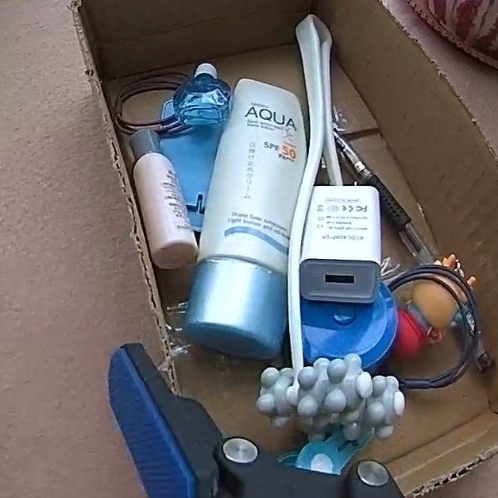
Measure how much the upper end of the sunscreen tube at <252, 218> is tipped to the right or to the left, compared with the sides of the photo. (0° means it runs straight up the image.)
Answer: To the right by 9 degrees
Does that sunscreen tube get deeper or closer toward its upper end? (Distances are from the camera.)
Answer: Deeper
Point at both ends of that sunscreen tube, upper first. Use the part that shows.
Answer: <266, 80> and <225, 353>
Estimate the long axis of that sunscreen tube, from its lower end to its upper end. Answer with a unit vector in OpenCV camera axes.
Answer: x=0.15, y=-0.85, z=0.51
